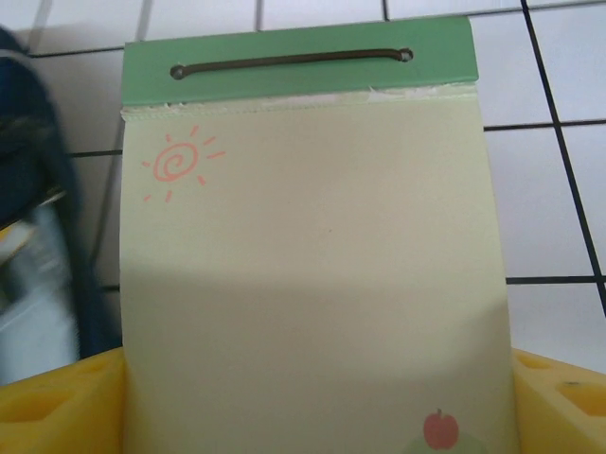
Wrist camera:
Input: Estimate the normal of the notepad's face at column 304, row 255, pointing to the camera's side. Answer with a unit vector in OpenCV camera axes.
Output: [-0.07, -0.21, -0.97]
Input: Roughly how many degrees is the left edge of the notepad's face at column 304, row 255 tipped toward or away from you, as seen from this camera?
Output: 4° away from me
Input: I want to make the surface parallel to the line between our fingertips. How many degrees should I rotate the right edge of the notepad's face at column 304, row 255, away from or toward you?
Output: Turn it 3° away from me
